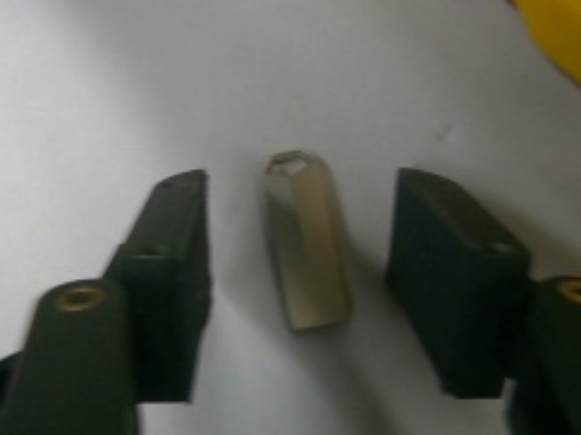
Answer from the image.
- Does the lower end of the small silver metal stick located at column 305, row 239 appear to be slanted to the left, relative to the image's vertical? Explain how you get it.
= Ends: lower column 322, row 326; upper column 288, row 152
Result: No
